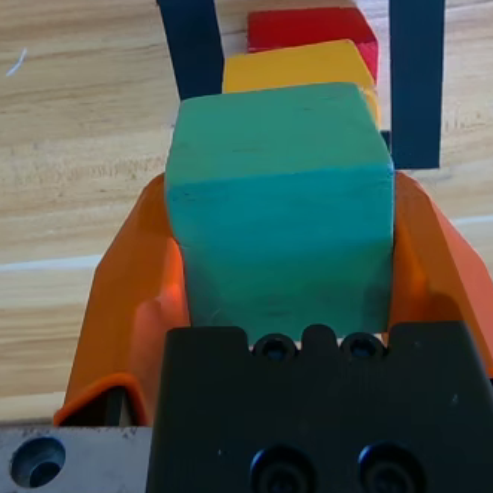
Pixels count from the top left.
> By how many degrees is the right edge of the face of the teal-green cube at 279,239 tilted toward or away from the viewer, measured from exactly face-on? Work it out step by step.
Normal (right, down, forward): [-0.01, 0.57, -0.82]
Result: 3° away.
